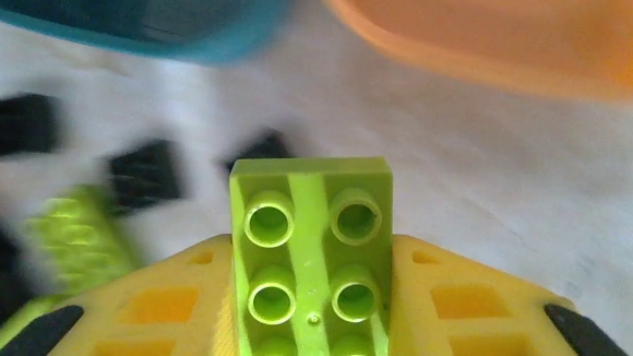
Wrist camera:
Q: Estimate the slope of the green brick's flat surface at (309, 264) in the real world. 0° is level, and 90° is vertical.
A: 18 degrees
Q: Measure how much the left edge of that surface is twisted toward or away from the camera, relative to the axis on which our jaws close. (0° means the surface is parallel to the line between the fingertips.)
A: 0 degrees
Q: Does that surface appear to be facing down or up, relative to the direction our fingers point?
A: up
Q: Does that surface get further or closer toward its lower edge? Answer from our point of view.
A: further
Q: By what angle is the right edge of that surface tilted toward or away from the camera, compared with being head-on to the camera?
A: 0 degrees
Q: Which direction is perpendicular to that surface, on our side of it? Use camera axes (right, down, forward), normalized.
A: x=0.02, y=0.33, z=-0.94
